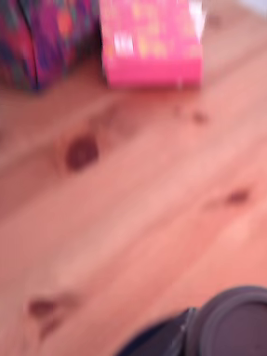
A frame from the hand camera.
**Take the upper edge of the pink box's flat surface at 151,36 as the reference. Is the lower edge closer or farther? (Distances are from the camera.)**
closer

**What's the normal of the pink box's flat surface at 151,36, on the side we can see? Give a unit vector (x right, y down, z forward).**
[-0.08, -0.65, -0.76]

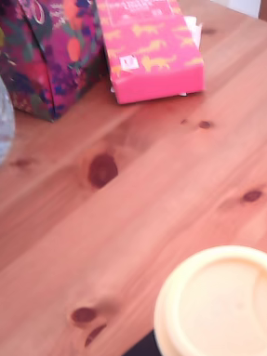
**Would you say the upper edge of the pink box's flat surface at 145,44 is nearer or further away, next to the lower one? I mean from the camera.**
further away

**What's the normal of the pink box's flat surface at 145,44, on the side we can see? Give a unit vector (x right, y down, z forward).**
[-0.15, -0.67, -0.73]

